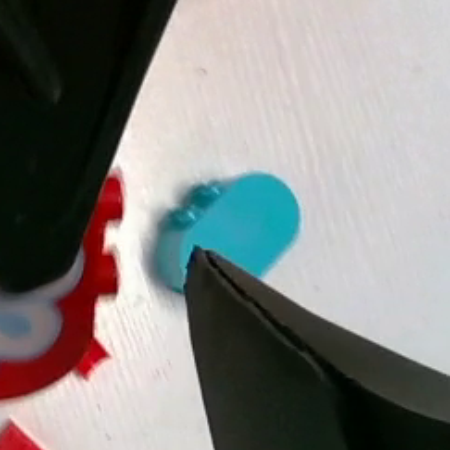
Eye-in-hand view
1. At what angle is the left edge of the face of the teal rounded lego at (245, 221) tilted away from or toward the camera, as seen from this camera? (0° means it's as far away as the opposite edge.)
25 deg toward
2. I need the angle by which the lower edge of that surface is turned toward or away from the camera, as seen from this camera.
2 deg toward
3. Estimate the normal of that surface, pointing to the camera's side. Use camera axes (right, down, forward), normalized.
[0.40, -0.03, -0.92]
